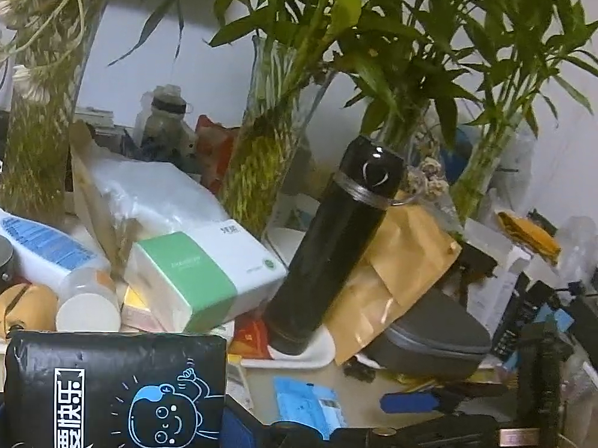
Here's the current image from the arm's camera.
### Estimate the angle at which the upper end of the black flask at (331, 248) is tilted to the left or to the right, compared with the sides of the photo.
27 deg right.

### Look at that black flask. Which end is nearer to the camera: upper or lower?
Upper.

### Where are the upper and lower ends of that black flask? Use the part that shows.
(380, 145) and (275, 348)

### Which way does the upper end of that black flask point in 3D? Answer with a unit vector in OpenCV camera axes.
[0.41, -0.85, -0.33]

